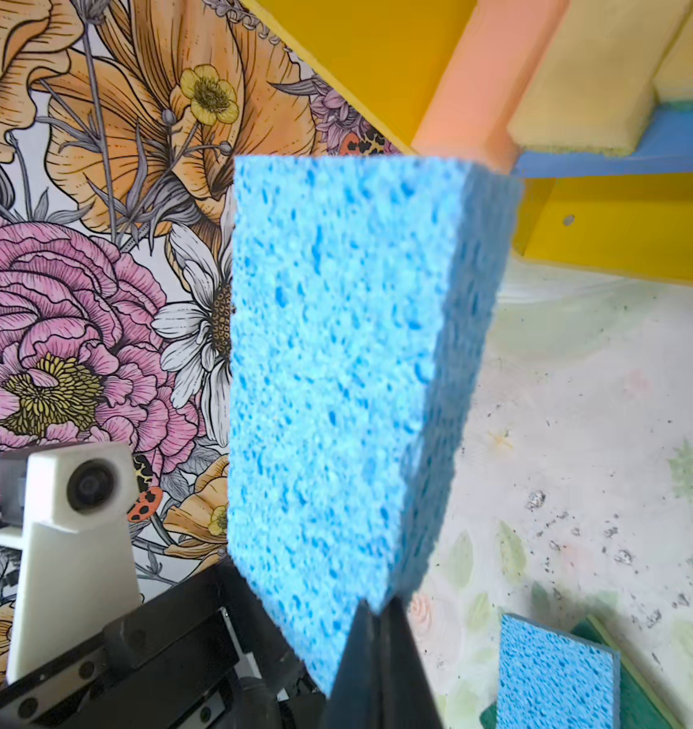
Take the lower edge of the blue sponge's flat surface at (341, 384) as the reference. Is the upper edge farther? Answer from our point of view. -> no
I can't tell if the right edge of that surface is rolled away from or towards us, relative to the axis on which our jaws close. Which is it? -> towards
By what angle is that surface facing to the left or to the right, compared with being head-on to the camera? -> left by 52°
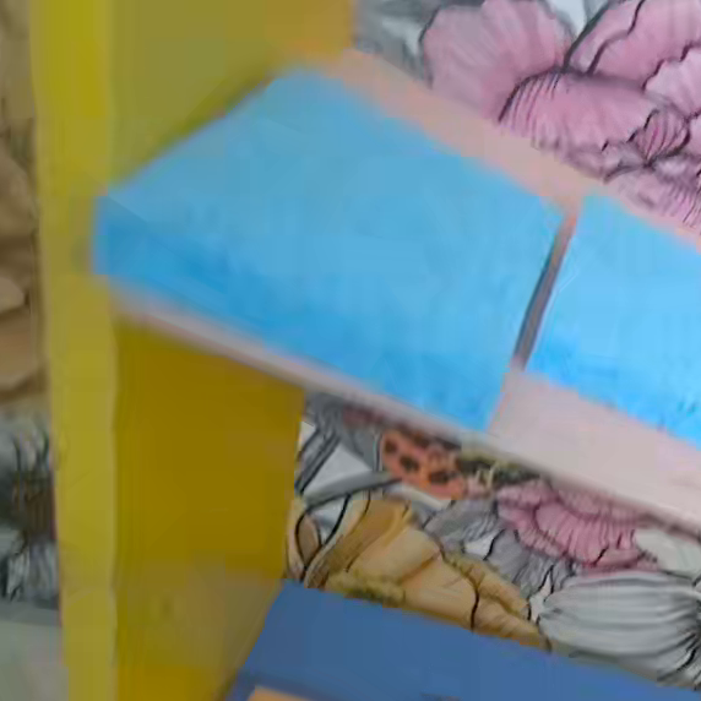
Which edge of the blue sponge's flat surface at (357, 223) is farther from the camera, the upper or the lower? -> upper
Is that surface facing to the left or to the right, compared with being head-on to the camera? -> right
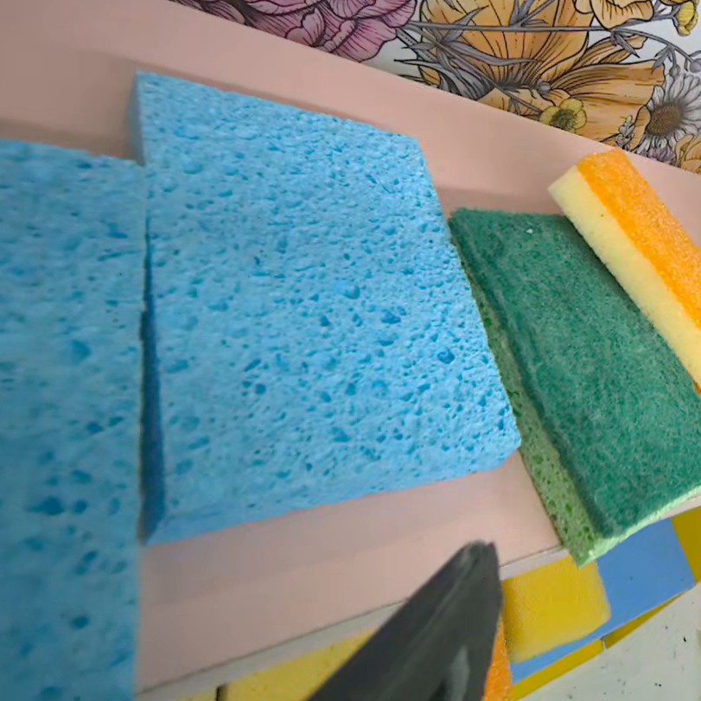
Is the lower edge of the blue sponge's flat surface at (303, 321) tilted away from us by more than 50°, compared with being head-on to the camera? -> no
